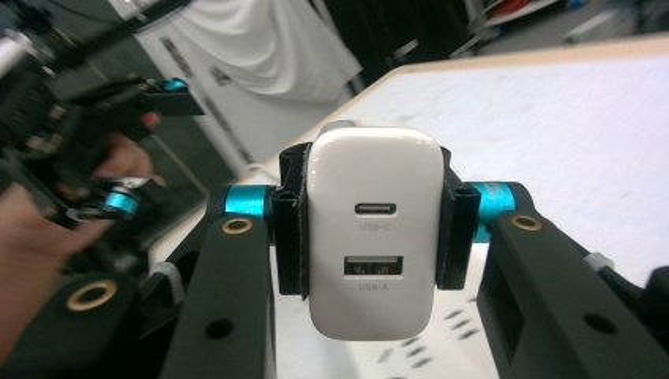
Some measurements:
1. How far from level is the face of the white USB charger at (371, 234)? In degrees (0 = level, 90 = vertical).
73 deg
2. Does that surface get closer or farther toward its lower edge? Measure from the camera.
farther
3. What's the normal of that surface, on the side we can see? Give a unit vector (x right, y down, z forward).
[-0.02, 0.21, -0.98]
